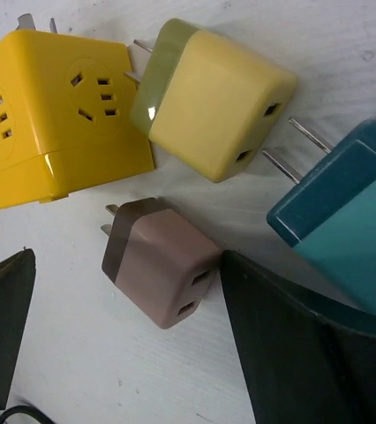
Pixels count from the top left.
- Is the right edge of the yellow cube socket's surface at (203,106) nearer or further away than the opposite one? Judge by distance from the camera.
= nearer
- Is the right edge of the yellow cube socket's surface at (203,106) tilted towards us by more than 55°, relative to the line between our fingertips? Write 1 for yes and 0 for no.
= 0
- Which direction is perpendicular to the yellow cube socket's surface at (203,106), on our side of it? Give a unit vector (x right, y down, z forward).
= x=-0.46, y=0.28, z=-0.84
